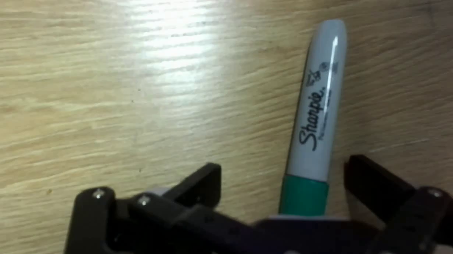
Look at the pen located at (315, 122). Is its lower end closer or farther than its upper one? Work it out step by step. Ends: lower (300, 218); upper (331, 19)
Axis, upper to lower (right, down, forward): [-0.18, 0.98, -0.12]
Result: Closer
